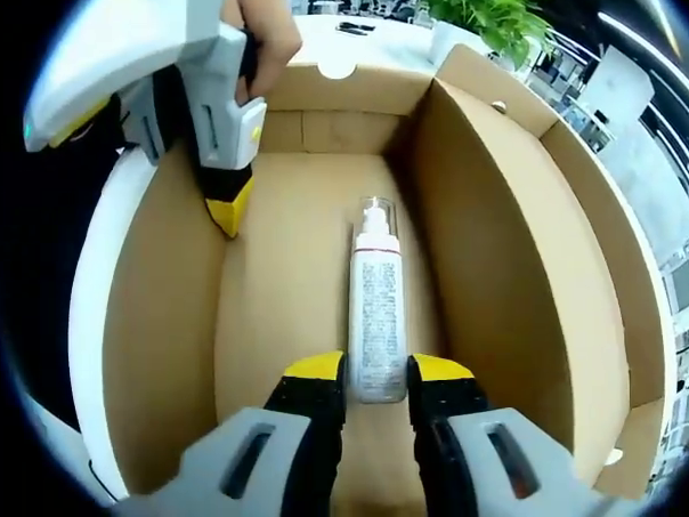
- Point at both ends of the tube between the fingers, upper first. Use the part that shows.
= [375, 197] and [378, 402]
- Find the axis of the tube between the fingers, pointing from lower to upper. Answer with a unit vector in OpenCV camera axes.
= (0.05, -0.89, 0.46)
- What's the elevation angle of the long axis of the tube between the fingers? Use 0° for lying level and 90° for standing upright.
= 1 deg
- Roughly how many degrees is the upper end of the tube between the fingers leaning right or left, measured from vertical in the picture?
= left by 1 deg
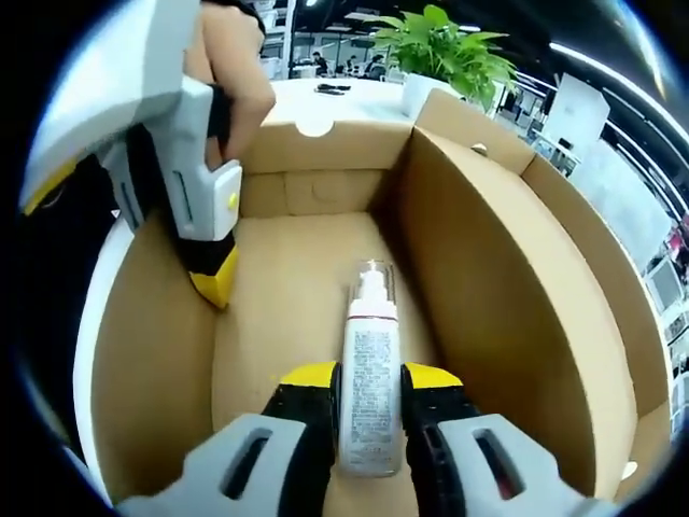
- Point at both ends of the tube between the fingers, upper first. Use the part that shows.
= [373, 261] and [367, 477]
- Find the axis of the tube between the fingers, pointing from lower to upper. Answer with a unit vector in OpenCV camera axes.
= (0.09, -0.71, 0.70)
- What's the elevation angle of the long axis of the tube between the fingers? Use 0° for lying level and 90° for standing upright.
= 5 deg
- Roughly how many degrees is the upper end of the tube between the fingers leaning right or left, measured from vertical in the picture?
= right by 2 deg
